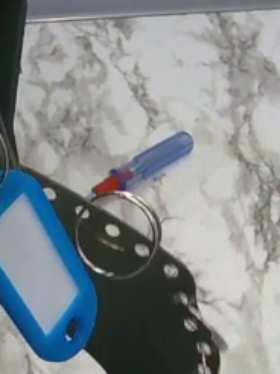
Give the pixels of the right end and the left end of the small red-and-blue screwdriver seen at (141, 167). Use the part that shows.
(192, 138) and (92, 196)
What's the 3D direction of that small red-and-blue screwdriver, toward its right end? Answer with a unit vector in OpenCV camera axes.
[0.74, -0.43, 0.52]
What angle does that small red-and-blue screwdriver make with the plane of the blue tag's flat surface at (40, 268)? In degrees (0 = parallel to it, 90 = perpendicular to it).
19°
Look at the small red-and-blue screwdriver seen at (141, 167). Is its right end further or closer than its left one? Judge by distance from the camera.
further
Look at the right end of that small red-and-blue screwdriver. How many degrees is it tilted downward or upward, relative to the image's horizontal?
up by 30°
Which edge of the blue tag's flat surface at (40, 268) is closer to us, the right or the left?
left
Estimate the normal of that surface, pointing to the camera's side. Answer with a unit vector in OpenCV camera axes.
[0.79, -0.12, -0.60]
